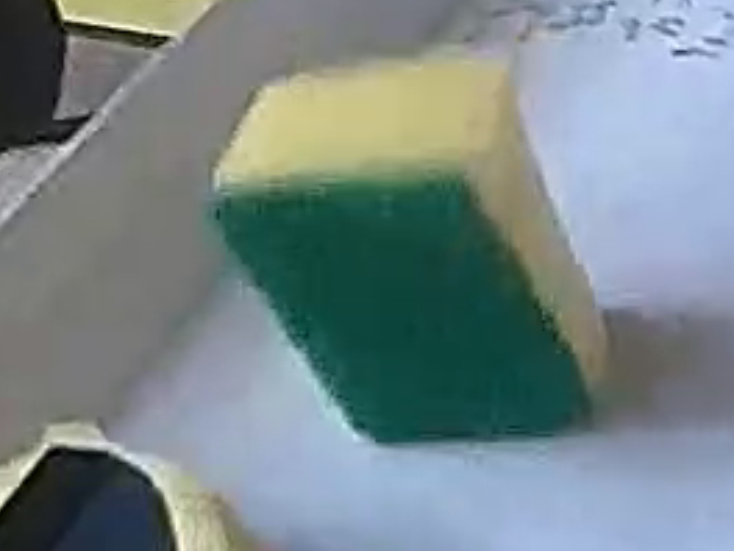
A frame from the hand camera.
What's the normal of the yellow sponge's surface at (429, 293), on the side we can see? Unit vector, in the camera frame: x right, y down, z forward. x=-0.19, y=0.71, z=-0.68
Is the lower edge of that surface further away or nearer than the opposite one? Further away.
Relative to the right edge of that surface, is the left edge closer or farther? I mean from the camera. Farther.
